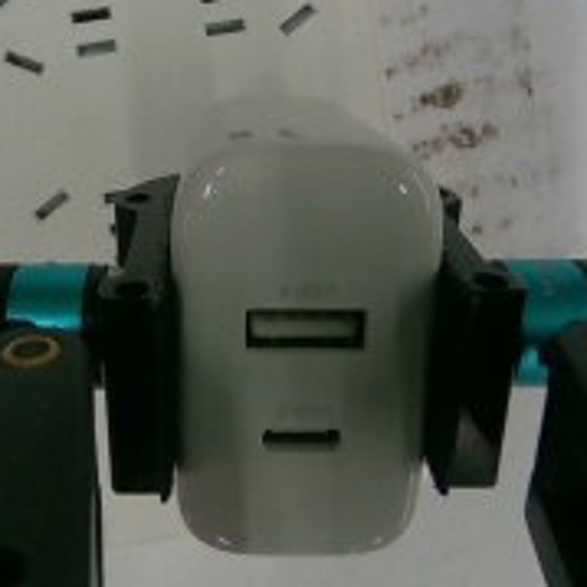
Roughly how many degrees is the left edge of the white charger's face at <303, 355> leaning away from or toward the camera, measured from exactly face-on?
8 deg toward
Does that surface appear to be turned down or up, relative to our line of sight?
down
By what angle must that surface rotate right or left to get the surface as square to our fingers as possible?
0 deg
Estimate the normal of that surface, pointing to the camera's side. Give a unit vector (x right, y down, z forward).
(0.11, 0.38, -0.92)
